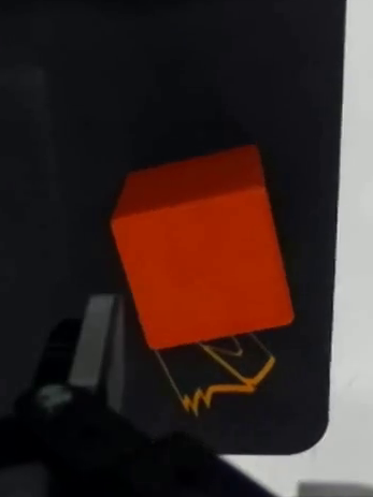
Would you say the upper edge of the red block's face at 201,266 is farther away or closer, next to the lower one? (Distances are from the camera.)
Closer.
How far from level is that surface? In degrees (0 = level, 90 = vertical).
3 degrees.
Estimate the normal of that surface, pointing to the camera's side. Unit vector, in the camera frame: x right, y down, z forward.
[-0.09, 0.42, -0.90]
